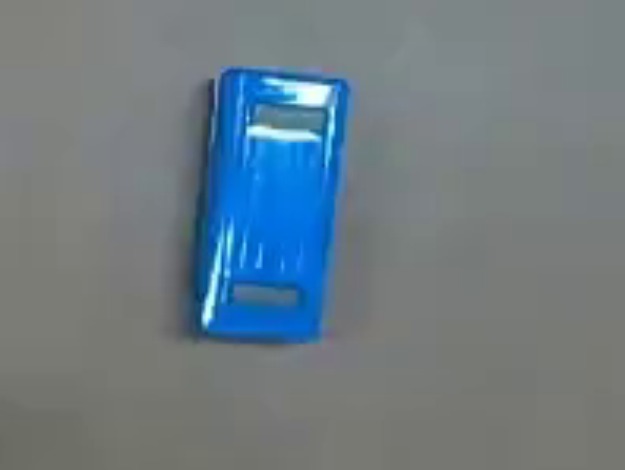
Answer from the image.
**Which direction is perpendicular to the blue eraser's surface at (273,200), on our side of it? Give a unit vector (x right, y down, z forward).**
[0.23, 0.02, -0.97]

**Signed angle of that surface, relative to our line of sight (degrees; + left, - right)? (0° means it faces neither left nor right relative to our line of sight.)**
-11

